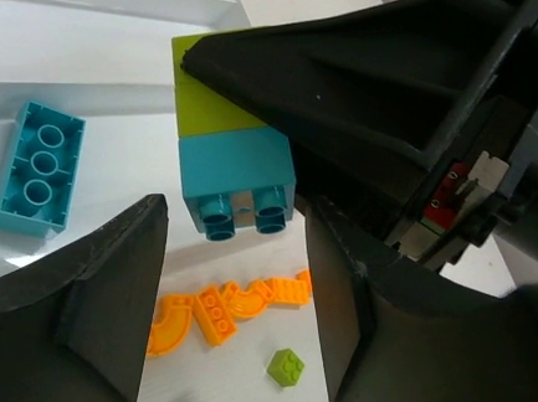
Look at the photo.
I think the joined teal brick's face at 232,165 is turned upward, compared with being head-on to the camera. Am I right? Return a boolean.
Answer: True
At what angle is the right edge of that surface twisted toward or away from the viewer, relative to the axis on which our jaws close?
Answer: Toward by 3°.
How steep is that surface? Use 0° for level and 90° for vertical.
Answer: 44°.
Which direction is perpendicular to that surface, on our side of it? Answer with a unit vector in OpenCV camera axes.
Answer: [-0.05, -0.32, -0.95]
